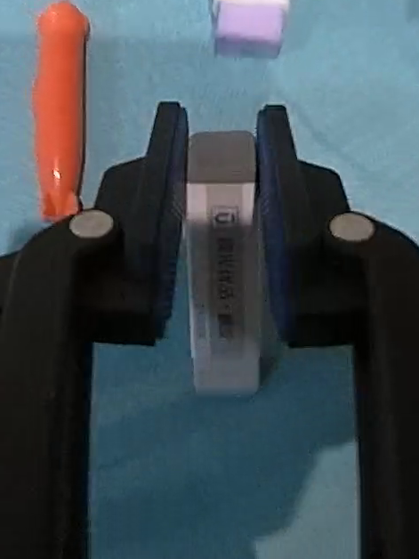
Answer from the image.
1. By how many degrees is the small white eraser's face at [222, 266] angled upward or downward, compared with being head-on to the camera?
down by 12 deg
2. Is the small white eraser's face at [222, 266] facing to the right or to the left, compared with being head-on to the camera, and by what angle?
left by 3 deg
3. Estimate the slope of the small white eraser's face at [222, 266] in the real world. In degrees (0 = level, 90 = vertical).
22 deg
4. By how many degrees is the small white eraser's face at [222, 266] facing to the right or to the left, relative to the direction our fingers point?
left by 4 deg
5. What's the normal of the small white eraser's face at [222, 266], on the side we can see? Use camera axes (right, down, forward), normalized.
x=-0.08, y=0.24, z=-0.97
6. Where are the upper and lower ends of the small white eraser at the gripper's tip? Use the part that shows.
[221, 132] and [223, 393]
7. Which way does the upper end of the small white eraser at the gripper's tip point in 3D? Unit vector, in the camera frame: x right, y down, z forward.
x=-0.01, y=-0.97, z=-0.23
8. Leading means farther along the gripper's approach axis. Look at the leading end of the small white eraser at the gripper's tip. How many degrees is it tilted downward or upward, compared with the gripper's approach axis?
up by 57 deg
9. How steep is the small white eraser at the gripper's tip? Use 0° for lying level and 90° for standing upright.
20 deg
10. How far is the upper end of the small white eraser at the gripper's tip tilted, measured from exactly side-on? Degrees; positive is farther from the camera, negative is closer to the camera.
-12
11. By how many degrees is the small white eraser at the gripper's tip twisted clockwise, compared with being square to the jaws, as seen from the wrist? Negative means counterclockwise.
-1
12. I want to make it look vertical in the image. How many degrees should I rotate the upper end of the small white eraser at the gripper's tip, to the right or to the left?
turn it right by 1 deg
